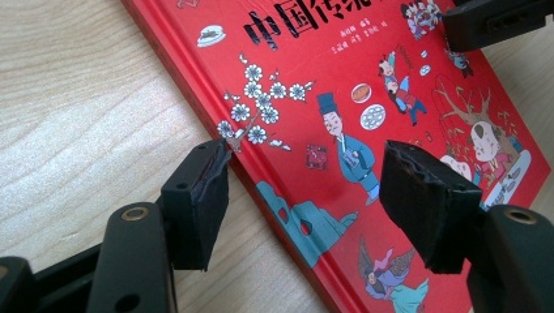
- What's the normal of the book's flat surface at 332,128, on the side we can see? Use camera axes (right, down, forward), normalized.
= x=0.39, y=-0.19, z=-0.90
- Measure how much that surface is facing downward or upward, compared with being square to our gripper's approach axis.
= 30 deg upward
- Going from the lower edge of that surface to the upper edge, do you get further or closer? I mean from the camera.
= further
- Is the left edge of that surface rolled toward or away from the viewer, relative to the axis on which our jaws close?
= toward the viewer
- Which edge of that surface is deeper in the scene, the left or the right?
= the right edge
